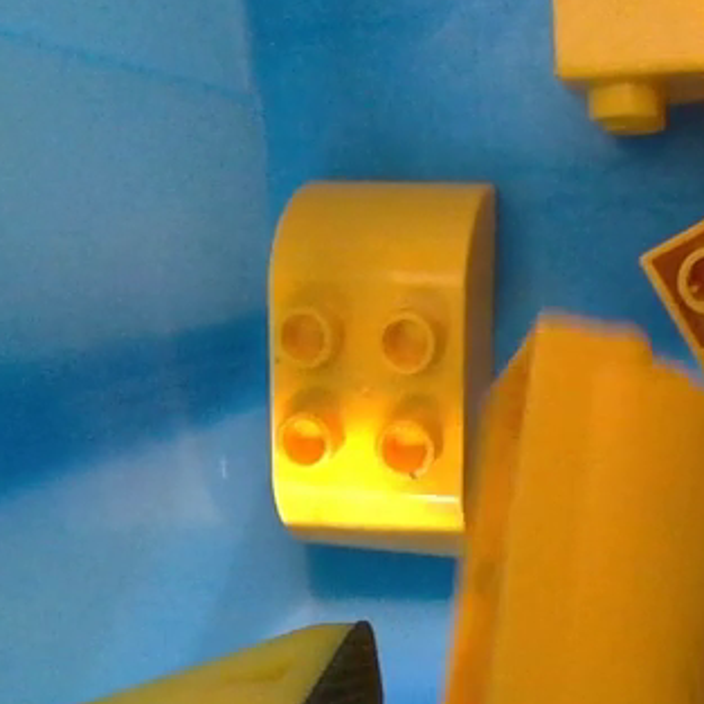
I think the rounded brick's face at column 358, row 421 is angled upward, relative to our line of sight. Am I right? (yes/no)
No.
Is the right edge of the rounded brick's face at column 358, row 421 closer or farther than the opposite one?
Closer.
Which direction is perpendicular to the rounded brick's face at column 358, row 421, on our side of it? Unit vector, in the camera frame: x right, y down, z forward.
(-0.41, 0.11, -0.91)
